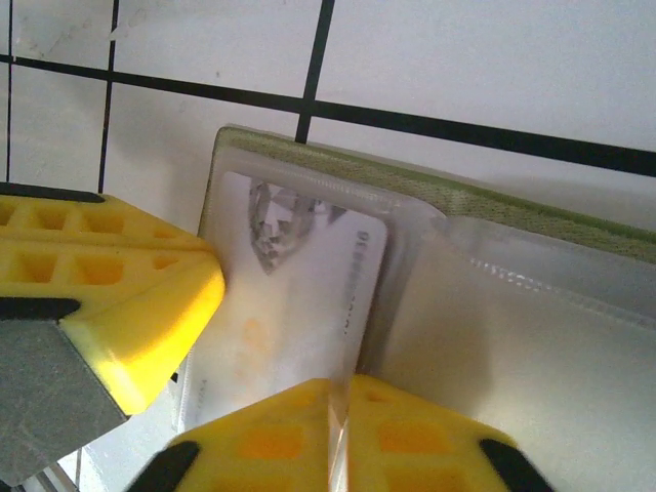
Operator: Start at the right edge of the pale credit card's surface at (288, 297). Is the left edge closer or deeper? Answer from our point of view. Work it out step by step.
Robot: Normal (right, down, forward): (-0.59, 0.04, -0.81)
Result: Deeper
